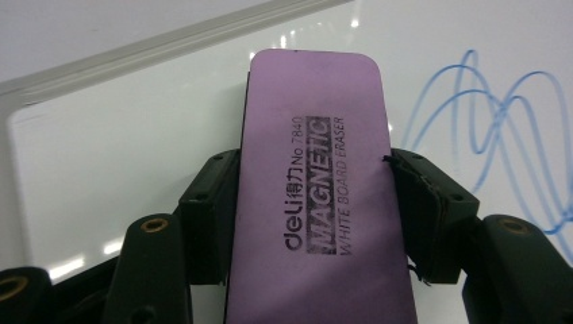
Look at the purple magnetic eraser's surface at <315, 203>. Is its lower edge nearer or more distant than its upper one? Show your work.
Normal (right, down, forward): [0.05, -0.38, -0.92]
Result: Nearer.
